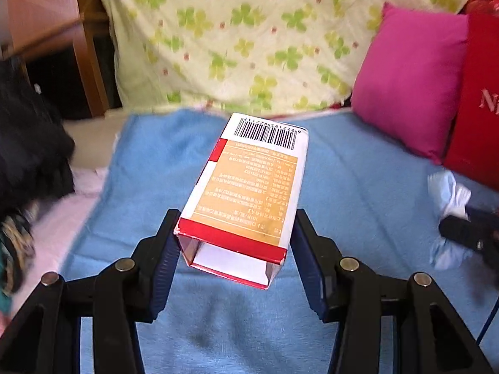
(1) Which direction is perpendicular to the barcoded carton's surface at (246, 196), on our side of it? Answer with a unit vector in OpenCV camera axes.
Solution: (0.09, -0.57, -0.82)
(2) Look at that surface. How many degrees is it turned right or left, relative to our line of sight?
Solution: Right by 5 degrees.
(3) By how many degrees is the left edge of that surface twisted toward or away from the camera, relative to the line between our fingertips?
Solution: Toward by 1 degree.
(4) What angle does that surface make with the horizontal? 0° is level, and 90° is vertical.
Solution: 22 degrees.
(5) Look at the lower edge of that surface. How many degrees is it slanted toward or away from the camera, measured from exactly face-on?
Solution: Toward by 33 degrees.
